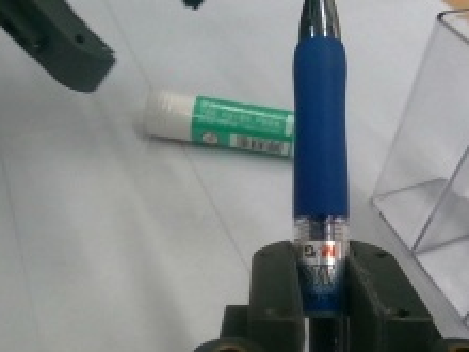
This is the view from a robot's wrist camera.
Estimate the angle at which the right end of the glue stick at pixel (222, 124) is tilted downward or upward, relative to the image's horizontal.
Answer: downward by 9°
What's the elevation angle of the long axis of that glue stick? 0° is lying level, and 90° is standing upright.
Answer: 0°
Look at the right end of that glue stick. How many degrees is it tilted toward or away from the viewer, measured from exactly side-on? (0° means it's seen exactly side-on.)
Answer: toward the viewer by 7°
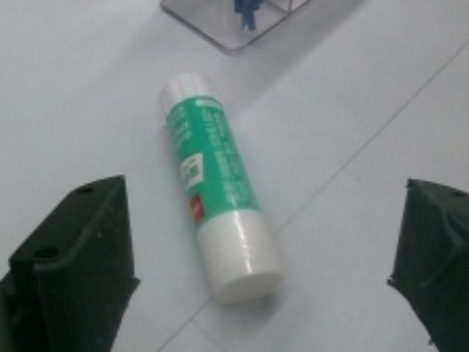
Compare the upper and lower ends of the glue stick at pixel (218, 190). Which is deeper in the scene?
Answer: the upper end
